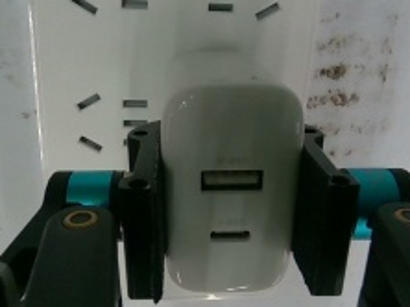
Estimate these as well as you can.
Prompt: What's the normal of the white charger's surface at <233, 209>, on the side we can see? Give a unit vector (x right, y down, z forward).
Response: (0.10, 0.31, -0.95)

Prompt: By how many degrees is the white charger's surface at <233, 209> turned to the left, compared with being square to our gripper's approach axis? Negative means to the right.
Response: -2

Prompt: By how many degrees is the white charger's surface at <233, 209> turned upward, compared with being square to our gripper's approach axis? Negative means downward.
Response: 0

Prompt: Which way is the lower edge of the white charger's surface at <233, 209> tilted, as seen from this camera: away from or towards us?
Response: away from us

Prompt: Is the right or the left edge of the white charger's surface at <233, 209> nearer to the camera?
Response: the left edge

